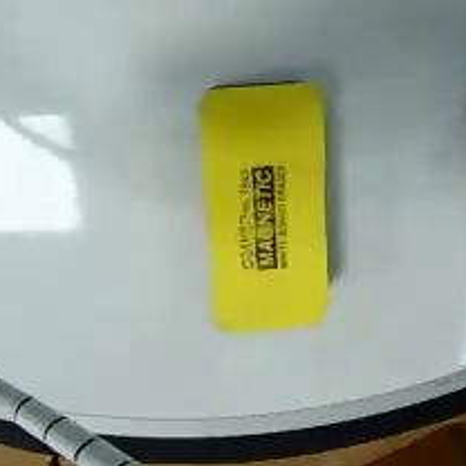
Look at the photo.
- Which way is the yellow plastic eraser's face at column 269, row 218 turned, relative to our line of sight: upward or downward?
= down
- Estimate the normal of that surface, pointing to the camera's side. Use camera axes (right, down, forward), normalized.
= x=0.01, y=0.33, z=-0.94
